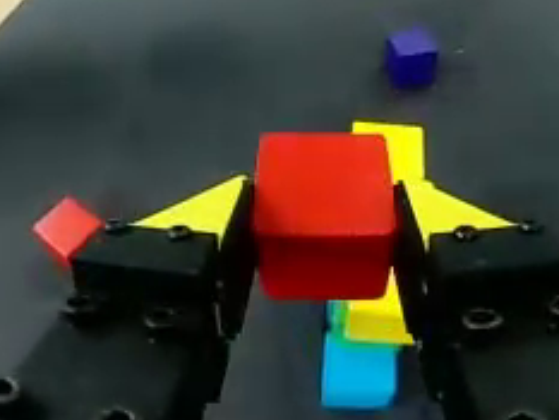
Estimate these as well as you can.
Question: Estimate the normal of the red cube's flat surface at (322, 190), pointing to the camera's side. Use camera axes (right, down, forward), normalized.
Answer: [-0.03, -0.65, -0.76]

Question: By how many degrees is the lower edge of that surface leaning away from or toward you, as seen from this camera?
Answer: Toward by 42°.

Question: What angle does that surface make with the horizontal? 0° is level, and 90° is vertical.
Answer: 6°.

